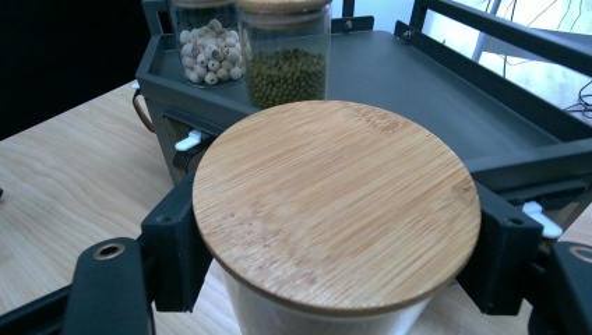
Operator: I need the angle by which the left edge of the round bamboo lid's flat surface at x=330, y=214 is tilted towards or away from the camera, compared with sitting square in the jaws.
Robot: 0 deg
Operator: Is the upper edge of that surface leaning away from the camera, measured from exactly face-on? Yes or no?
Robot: yes
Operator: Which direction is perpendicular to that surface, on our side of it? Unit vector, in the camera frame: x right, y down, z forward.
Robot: [0.01, -0.72, -0.70]
